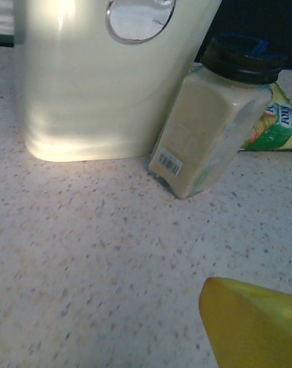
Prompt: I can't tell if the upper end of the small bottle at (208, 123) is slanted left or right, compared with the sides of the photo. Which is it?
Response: Right

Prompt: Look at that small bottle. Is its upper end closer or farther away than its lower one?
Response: Closer

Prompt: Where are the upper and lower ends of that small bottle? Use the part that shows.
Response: (253, 38) and (170, 193)

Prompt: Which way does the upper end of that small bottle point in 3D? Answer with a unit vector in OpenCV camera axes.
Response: (0.31, -0.73, -0.60)

